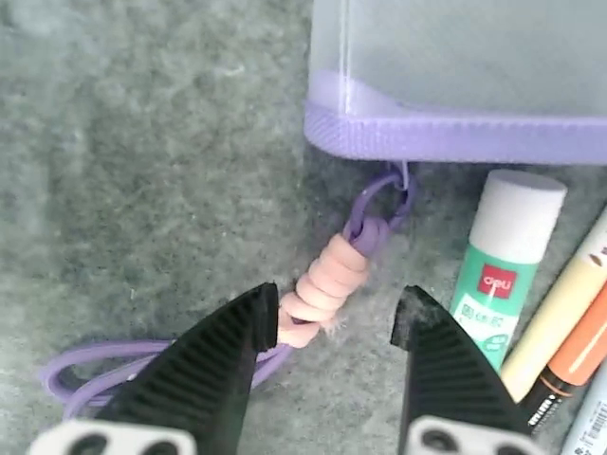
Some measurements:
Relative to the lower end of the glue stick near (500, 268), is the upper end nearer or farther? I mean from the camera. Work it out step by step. Ends: upper (530, 172); lower (471, 362)
Axis, lower to upper (right, down, forward): [0.11, -0.93, -0.36]
Result: nearer
